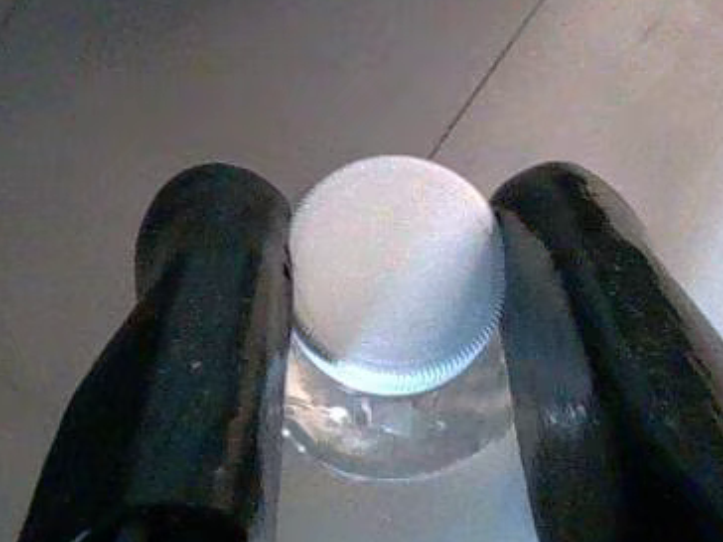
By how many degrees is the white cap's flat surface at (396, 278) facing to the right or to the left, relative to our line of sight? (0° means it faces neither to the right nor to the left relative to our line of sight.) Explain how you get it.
Normal (right, down, forward): x=0.12, y=-0.13, z=-0.98
Result: 9° to the right
